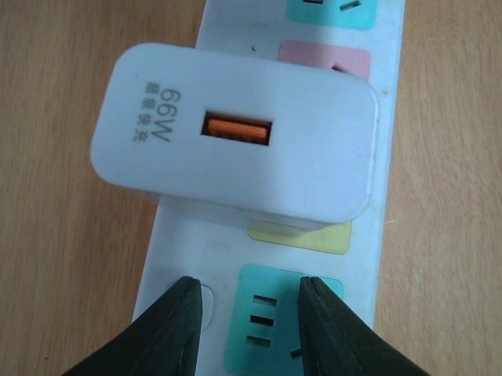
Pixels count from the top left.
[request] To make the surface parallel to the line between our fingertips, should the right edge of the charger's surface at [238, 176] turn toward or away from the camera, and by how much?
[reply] 0 deg
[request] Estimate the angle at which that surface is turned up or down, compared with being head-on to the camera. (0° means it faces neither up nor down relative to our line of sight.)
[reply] 13 deg up
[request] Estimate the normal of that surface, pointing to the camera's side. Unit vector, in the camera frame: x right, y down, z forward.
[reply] x=0.00, y=-0.18, z=-0.98
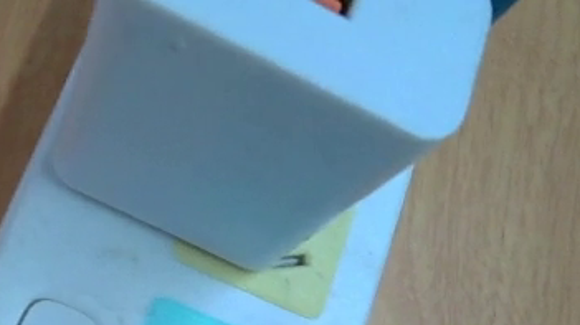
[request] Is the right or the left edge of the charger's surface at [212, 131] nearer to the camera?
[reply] The right edge
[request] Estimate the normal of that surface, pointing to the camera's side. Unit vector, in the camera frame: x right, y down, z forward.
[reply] x=-0.25, y=0.77, z=-0.59
